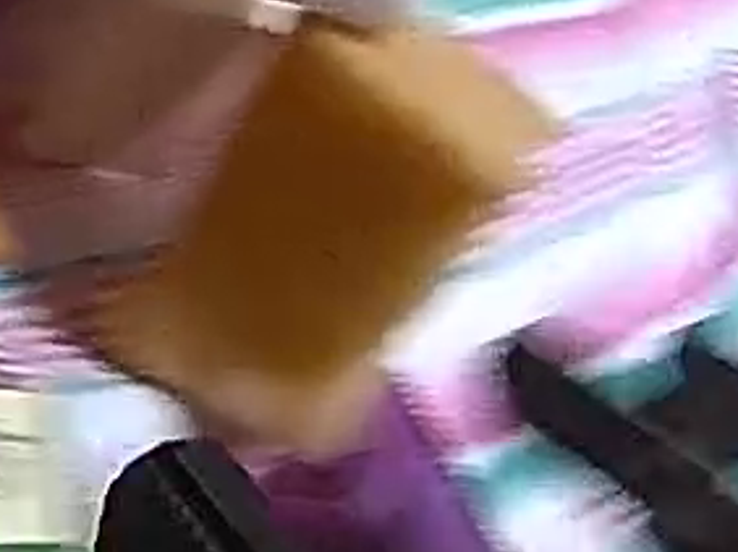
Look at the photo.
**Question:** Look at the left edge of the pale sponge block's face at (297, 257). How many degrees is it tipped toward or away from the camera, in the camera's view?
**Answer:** Away by 9 deg

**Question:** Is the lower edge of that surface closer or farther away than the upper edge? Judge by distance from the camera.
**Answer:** Farther away

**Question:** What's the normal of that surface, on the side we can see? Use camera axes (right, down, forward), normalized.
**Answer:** (-0.11, 0.32, -0.94)

